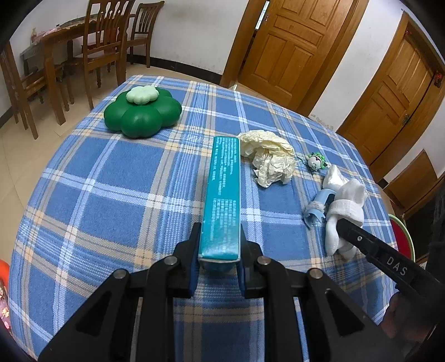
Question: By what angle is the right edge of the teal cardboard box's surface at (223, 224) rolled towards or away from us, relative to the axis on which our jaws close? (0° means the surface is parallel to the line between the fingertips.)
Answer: 1° towards

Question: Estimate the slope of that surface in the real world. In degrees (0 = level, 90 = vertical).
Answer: 16°

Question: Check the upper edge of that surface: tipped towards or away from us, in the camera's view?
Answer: Away

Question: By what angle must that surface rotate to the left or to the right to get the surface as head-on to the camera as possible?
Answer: Turn it 1° left

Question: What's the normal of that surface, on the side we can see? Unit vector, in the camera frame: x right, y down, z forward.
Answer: (0.01, -0.52, -0.86)

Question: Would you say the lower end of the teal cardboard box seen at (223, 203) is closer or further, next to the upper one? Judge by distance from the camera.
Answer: Closer

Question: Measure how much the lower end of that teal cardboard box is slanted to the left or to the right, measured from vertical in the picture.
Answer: 4° left

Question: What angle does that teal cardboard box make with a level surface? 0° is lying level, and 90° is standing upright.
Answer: 7°

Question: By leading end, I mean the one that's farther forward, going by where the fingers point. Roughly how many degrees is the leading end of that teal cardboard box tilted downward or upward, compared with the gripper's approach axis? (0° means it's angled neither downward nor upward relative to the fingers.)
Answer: 45° up

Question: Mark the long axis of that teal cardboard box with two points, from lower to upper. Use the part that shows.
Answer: (218, 269) and (227, 136)

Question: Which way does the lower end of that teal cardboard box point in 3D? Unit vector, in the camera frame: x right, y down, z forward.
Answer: (-0.06, 0.86, -0.51)

